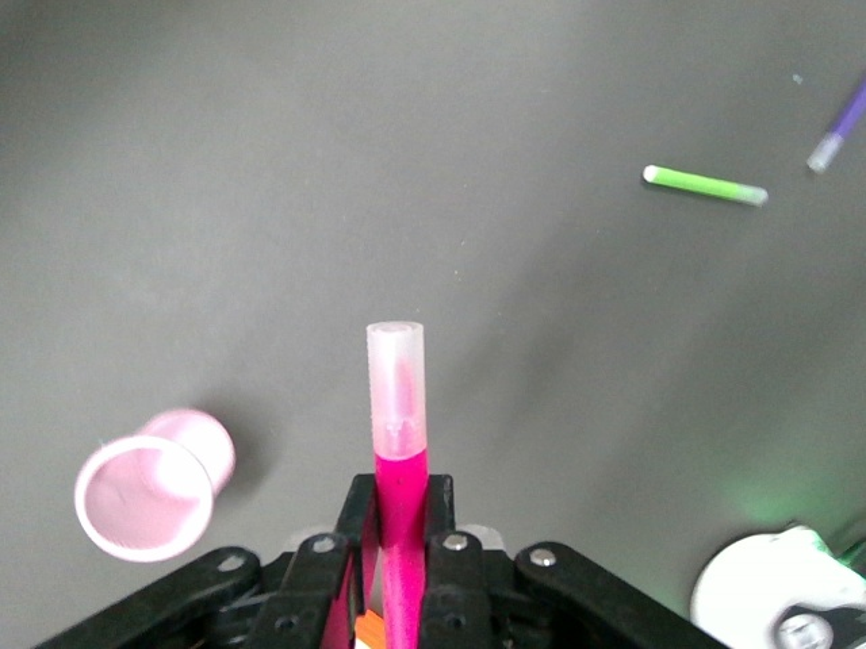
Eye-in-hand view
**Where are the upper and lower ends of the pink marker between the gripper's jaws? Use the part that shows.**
394,322 and 406,648

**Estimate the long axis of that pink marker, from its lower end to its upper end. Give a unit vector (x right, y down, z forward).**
[-0.02, -0.98, -0.18]

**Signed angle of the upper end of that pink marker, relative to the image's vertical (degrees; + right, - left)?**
-2

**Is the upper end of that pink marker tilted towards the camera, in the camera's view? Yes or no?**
yes

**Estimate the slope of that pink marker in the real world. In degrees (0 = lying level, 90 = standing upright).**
5°

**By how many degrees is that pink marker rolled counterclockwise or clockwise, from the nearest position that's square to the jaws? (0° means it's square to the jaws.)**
0°

